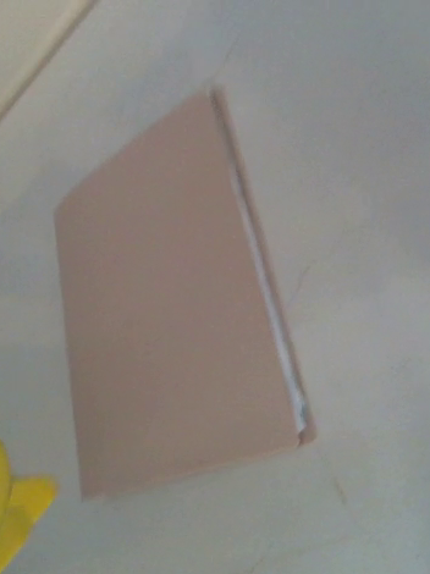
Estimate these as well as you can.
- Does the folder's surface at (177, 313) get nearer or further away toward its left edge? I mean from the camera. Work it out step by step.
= Normal (right, down, forward): [-0.67, -0.13, -0.73]
Result: further away
